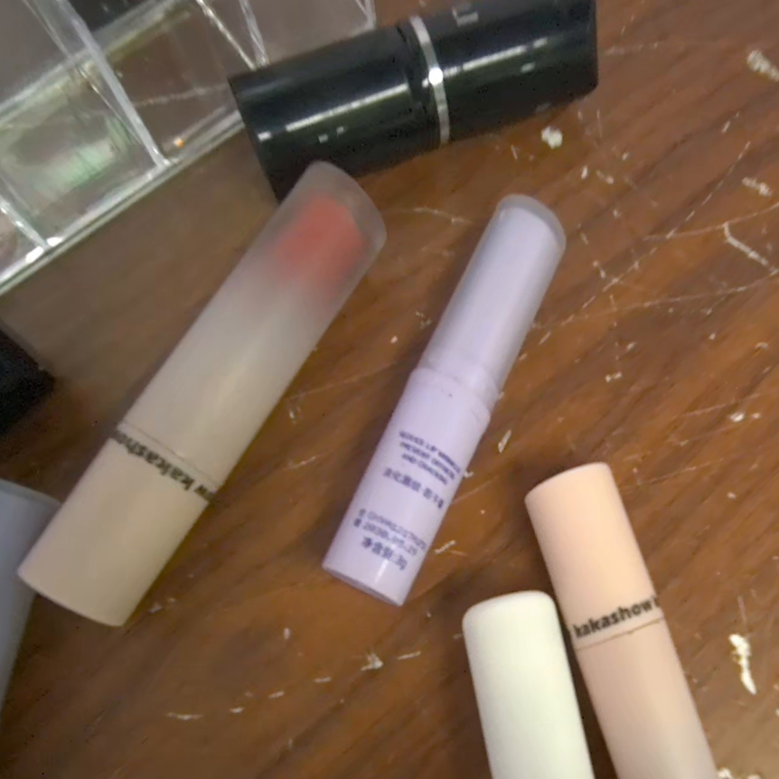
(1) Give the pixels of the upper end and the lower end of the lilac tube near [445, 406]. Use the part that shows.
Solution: [536, 200] and [364, 591]
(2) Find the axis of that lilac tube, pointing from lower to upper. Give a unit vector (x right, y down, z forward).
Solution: (0.44, -0.84, 0.32)
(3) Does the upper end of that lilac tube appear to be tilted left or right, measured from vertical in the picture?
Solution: Right.
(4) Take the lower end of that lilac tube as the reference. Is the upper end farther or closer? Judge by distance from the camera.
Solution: Farther.
